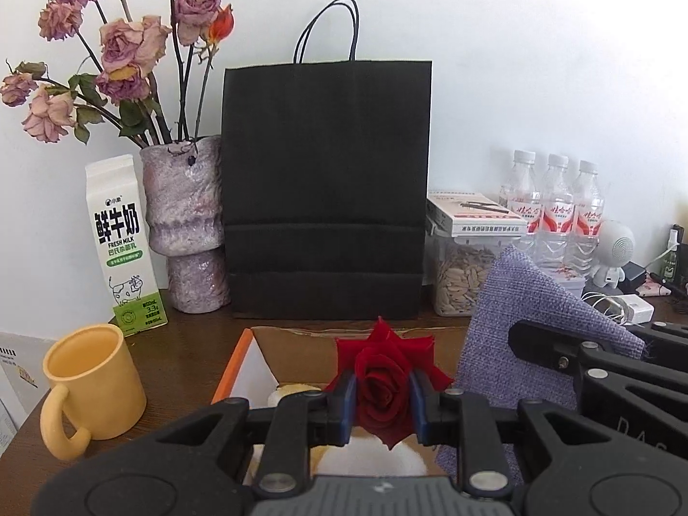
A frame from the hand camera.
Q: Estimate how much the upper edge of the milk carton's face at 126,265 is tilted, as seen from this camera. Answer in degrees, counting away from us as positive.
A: -16
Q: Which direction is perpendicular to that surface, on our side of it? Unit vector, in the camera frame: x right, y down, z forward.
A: (0.57, 0.26, -0.78)
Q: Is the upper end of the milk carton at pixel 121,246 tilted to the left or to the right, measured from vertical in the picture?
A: Left
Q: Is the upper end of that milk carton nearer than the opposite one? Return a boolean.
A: True
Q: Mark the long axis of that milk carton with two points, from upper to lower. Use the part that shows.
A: 106,159 and 145,331
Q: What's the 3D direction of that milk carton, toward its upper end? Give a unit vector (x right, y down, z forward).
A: (-0.06, -0.94, -0.33)
